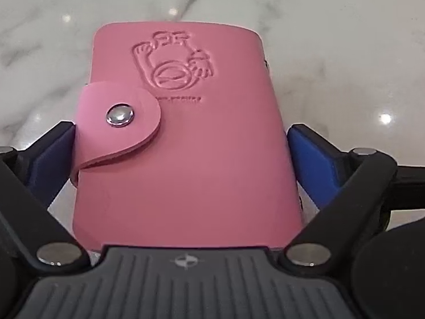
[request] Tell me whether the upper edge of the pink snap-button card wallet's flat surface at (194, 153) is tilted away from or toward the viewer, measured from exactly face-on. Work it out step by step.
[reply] Normal (right, down, forward): (0.07, -0.50, -0.86)
Result: Away from the viewer
